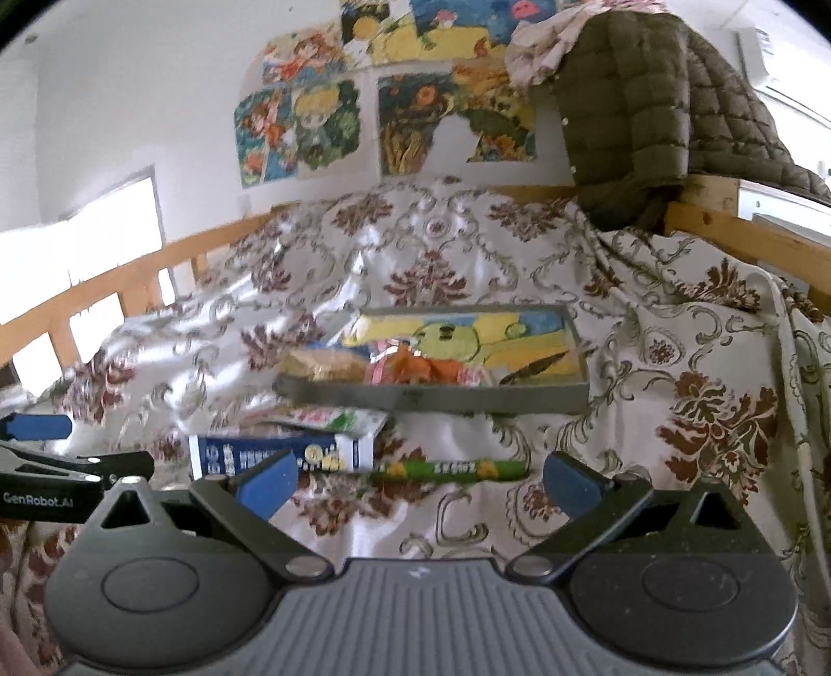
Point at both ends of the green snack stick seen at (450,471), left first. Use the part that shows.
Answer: (372,471) and (528,469)
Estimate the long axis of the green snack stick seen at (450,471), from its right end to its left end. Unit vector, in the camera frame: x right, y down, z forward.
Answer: [-0.99, 0.05, 0.14]
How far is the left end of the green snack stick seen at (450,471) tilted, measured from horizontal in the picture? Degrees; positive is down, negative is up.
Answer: 1
